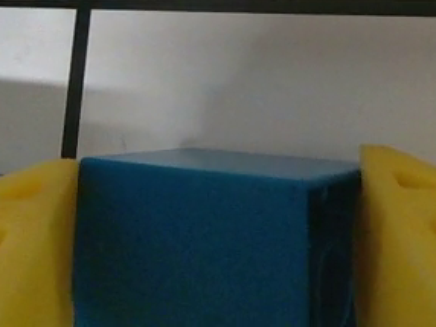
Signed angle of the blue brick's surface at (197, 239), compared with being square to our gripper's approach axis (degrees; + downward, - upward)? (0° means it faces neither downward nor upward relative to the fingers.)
-34
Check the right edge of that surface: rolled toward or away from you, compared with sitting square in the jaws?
Toward.
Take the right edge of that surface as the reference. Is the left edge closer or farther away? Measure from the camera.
Farther away.
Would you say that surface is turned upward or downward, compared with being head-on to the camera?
Down.
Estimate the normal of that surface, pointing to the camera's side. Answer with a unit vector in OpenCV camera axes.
[-0.41, 0.18, -0.89]
